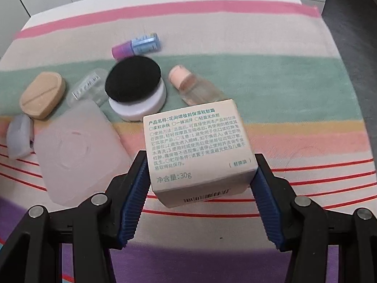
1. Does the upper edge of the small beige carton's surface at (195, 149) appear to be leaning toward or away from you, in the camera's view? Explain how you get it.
Normal (right, down, forward): (-0.06, -0.43, -0.90)
Result: Away
